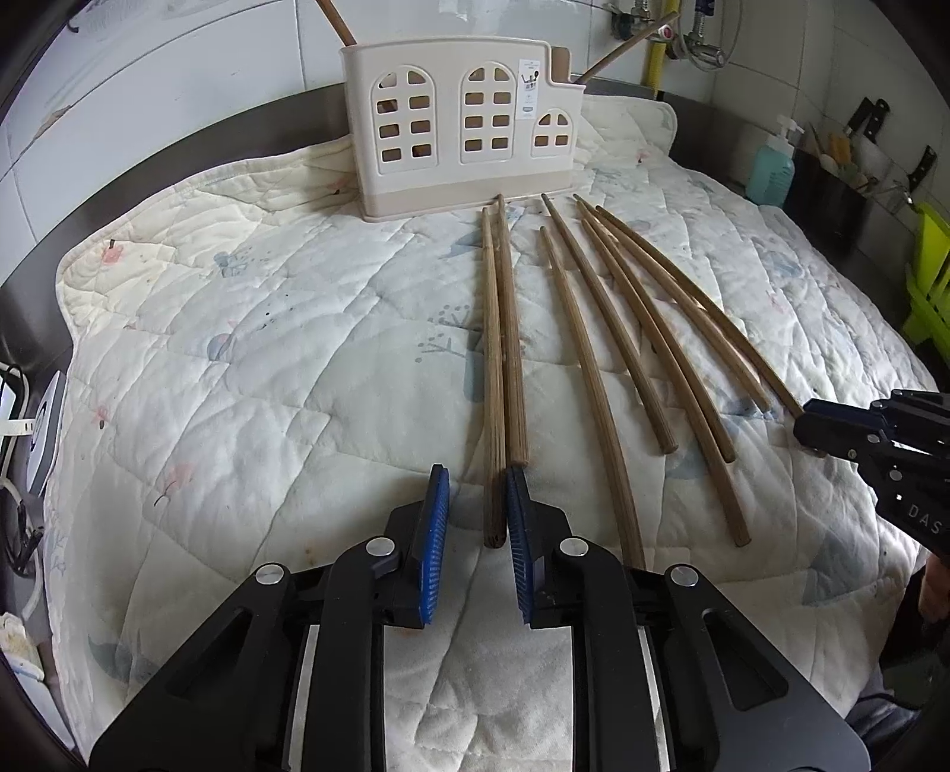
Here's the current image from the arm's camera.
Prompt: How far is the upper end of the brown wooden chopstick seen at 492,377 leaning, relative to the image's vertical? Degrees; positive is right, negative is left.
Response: -1

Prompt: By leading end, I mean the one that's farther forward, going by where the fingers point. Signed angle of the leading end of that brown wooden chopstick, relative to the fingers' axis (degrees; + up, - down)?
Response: 36

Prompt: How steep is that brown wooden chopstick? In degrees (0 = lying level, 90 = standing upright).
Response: 0°.

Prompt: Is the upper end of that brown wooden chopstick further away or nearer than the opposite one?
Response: Further away.

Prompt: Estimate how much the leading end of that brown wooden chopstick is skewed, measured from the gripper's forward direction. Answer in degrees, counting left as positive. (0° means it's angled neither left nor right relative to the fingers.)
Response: -1

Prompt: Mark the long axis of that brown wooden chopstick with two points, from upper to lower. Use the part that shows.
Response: 487,208 and 495,547

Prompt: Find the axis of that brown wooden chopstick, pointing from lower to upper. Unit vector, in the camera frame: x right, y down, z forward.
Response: [0.01, -0.79, 0.62]

